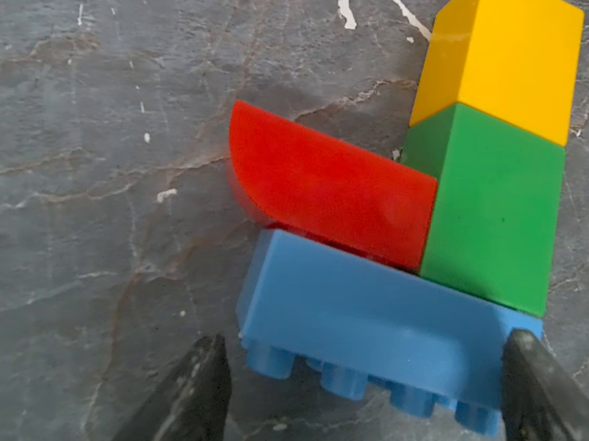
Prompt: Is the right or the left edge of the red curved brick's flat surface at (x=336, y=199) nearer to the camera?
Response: The left edge.

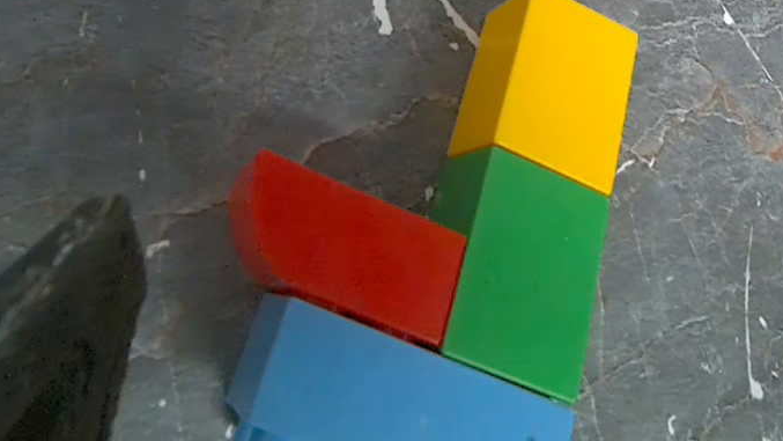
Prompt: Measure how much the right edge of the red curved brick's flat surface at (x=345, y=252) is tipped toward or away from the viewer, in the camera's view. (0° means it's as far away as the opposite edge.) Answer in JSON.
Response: {"direction": "away", "degrees": 14}

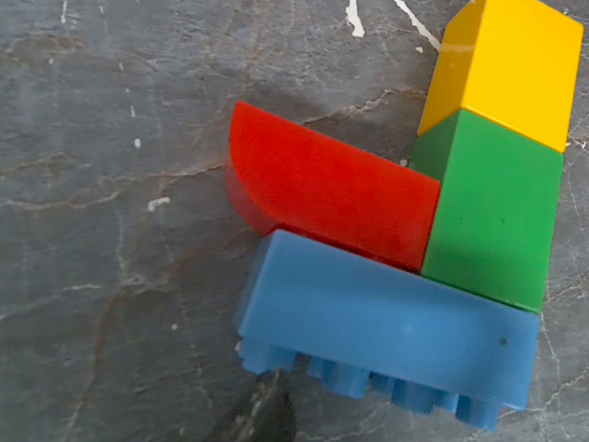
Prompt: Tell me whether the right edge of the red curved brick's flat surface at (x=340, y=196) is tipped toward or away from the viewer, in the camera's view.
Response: Away.

